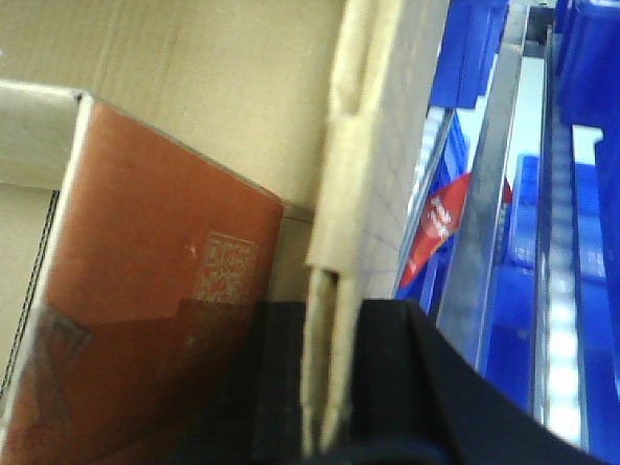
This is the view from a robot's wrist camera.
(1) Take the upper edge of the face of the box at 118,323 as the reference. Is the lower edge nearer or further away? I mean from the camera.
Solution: Further away.
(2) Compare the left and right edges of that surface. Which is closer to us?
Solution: Left.
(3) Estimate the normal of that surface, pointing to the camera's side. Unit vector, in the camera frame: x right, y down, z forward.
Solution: (0.92, 0.20, -0.34)
